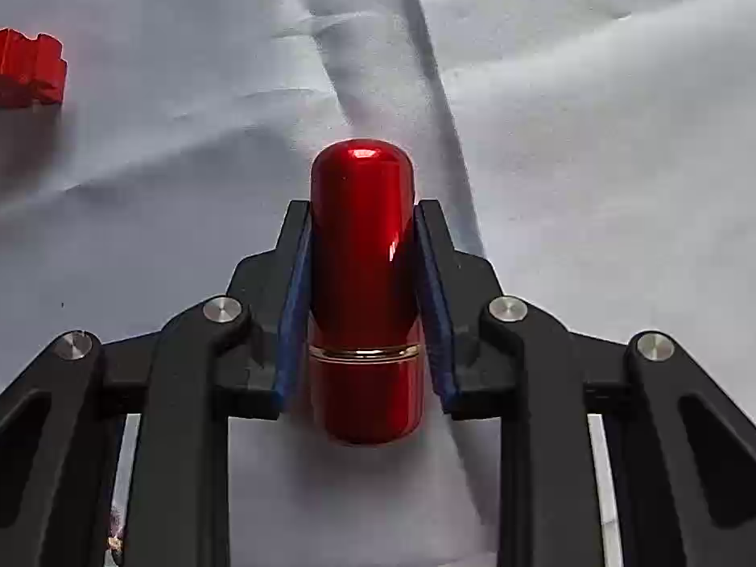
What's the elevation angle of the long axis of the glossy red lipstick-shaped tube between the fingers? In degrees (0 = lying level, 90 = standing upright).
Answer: 2°.
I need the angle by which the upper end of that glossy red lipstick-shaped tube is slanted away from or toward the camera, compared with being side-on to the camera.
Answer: 8° toward the camera.
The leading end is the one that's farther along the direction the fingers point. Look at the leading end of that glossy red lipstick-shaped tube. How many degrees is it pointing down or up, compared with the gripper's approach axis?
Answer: 59° up.
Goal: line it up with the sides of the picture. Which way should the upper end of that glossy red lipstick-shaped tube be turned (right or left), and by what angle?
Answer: Turn it 1° right.
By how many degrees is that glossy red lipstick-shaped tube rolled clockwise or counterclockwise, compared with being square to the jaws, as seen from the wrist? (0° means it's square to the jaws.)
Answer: 1° counterclockwise.
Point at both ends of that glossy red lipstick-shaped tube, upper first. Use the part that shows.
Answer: <362, 139> and <368, 443>
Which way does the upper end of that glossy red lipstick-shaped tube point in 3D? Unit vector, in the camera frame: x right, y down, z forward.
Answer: x=-0.02, y=-0.99, z=-0.12
